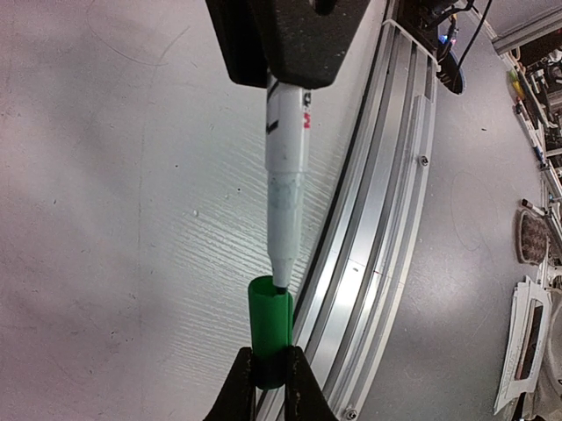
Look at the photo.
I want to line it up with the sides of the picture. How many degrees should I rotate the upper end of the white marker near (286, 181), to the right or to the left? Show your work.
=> Ends: upper (289, 74); lower (282, 288)
Result: turn it 2° to the left
